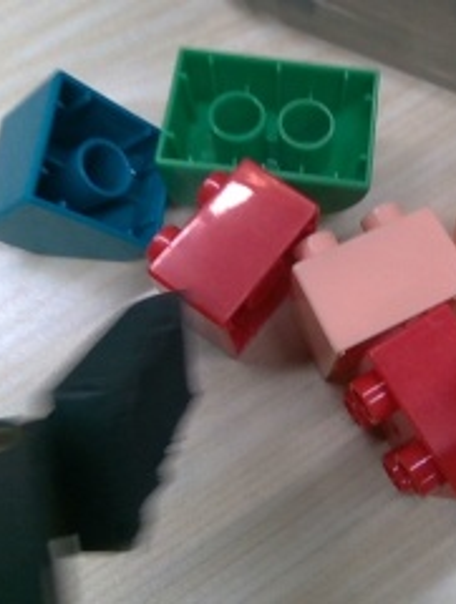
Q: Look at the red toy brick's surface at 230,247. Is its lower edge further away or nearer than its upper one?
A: Nearer
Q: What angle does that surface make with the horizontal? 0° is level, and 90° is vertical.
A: 3 degrees
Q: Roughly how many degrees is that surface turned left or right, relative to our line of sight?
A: 6 degrees left
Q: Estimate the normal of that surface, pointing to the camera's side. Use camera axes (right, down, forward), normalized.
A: (-0.11, -0.25, -0.96)
